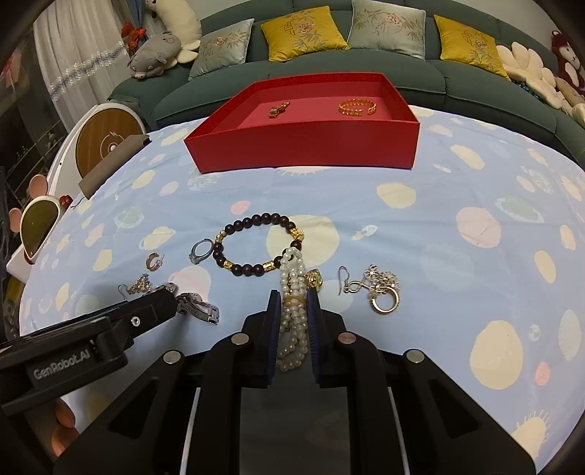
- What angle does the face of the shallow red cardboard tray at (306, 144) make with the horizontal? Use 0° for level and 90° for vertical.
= 89°
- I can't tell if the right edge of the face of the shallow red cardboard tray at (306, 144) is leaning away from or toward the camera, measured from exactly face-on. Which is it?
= toward
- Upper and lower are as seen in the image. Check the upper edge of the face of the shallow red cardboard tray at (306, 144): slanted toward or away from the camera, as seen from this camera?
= toward
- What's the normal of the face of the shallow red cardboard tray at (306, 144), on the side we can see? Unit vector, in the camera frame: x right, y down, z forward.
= [-0.19, 0.81, -0.55]
